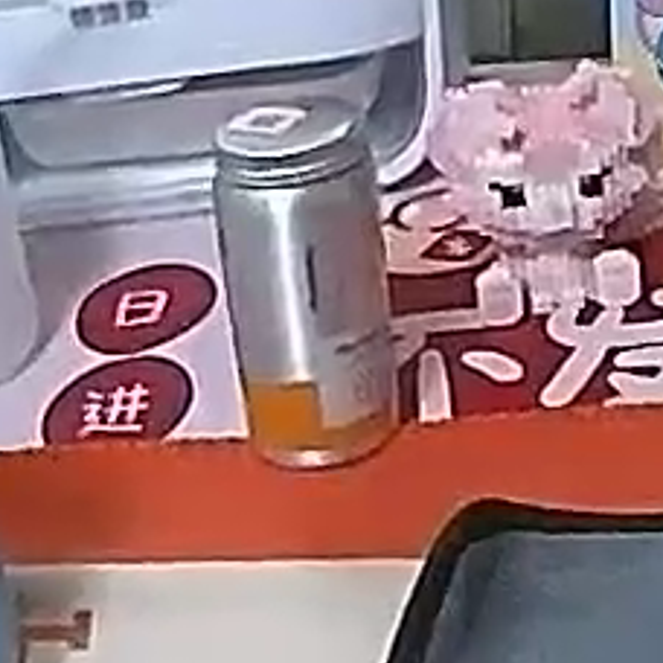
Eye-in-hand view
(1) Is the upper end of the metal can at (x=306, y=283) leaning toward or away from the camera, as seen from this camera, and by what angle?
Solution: 24° toward.
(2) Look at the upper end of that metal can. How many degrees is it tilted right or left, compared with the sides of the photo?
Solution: 7° left.
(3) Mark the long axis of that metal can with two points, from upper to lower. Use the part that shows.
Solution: (x=287, y=100) and (x=329, y=467)
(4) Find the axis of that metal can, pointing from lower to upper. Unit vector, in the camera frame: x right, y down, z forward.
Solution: x=-0.12, y=-0.89, z=-0.44
